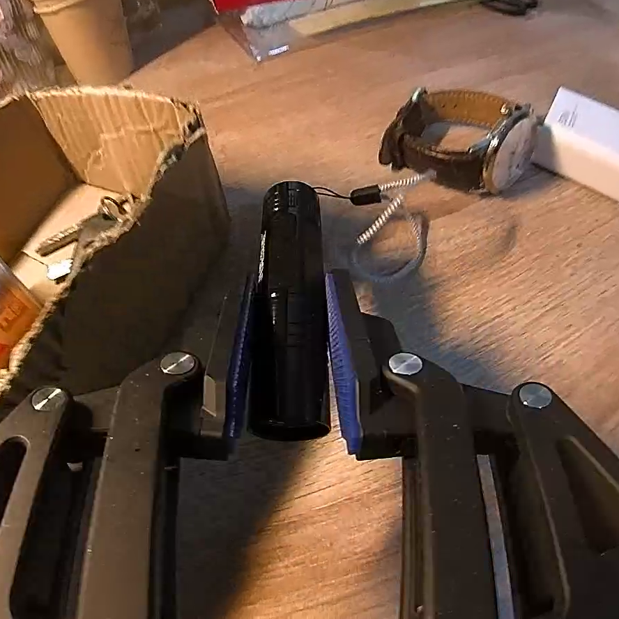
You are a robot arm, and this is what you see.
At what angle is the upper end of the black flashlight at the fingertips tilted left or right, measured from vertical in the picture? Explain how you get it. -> Ends: upper column 294, row 181; lower column 287, row 440
Result: 2 deg right
